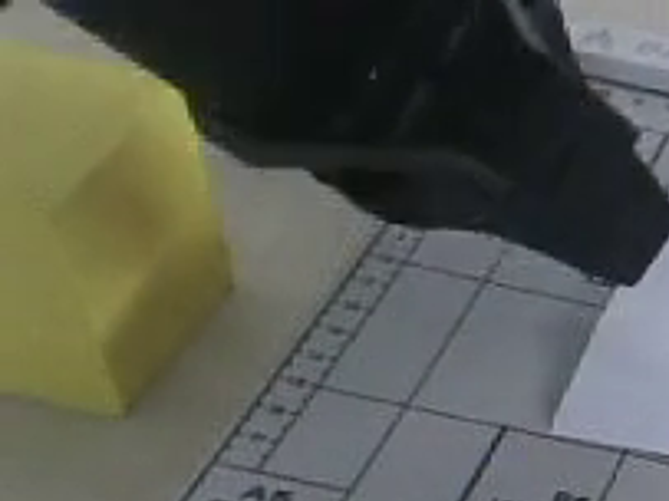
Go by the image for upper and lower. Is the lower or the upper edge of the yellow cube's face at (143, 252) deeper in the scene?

The lower edge

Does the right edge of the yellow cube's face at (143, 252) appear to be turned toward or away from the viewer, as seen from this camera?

Away from the viewer

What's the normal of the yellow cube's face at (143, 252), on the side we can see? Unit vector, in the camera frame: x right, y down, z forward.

x=0.89, y=0.09, z=-0.45

